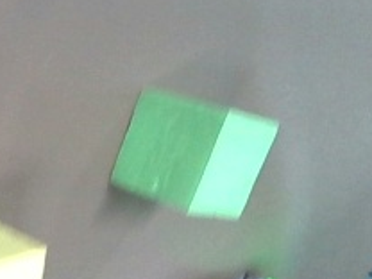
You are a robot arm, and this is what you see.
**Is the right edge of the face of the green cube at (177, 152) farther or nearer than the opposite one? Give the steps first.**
Normal (right, down, forward): x=-0.48, y=-0.14, z=-0.87
Result: Nearer.

